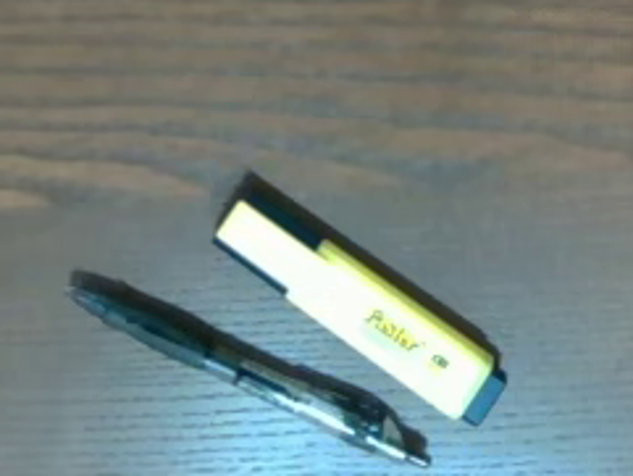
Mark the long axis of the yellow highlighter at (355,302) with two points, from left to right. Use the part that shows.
(229,204) and (490,407)
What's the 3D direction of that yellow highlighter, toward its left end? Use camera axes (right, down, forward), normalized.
[-0.80, -0.60, -0.08]
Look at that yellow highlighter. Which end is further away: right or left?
right
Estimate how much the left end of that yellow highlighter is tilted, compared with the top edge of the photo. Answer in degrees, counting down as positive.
-38
